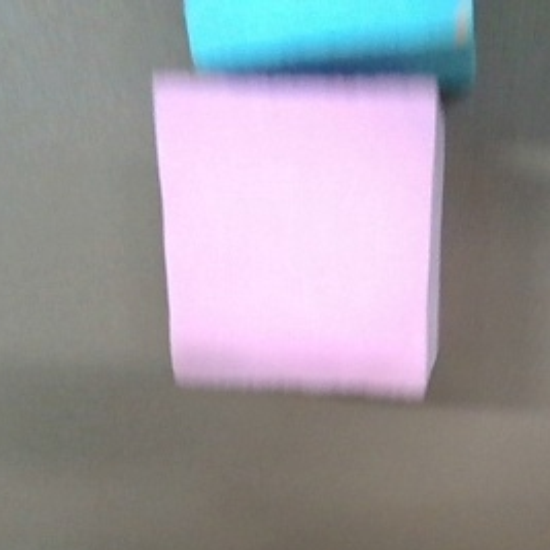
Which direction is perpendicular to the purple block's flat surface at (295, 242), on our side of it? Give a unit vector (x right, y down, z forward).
x=-0.23, y=0.05, z=-0.97
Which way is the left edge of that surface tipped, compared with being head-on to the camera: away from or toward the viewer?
Away from the viewer.
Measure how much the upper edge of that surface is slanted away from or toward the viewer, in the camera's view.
Toward the viewer by 1 degree.
